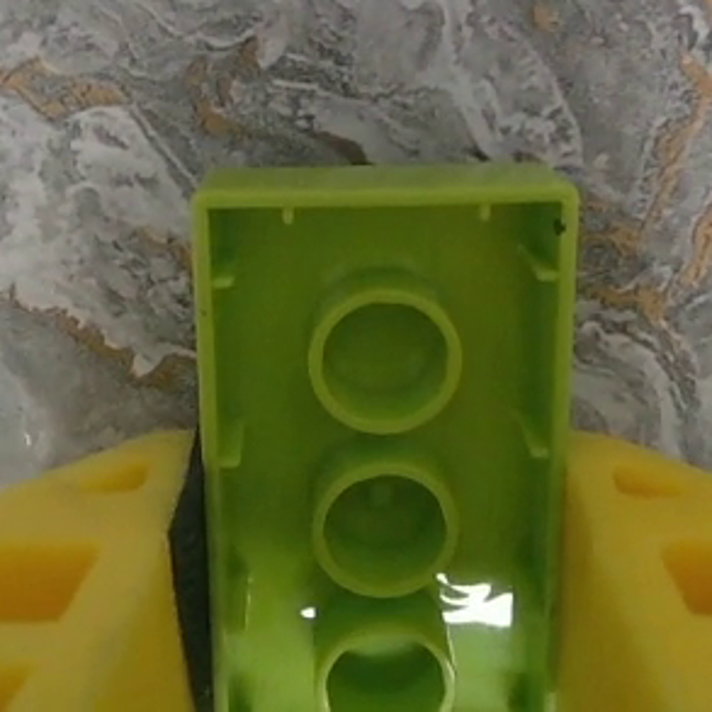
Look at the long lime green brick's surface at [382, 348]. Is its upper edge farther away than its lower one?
Nope
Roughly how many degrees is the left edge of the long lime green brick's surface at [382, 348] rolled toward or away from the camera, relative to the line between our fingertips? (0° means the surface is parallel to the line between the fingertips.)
5 deg toward
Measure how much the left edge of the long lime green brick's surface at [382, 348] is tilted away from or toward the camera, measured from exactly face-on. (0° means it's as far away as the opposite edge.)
6 deg toward
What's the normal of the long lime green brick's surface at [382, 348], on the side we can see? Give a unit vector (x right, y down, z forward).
[0.07, 0.39, -0.92]
